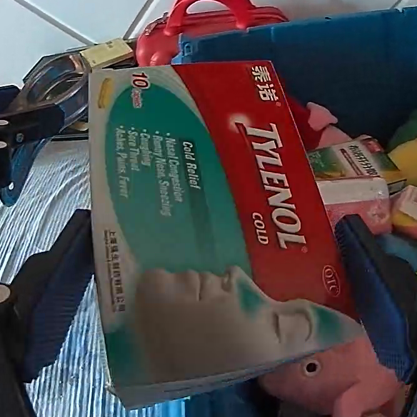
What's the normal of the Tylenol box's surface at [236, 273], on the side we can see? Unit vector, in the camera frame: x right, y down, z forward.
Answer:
[0.12, -0.42, -0.90]
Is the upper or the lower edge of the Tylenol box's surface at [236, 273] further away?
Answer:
upper
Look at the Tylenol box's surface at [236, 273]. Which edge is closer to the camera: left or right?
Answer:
left
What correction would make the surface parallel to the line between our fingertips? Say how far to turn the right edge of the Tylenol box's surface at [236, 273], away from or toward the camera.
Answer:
turn it toward the camera by 7°
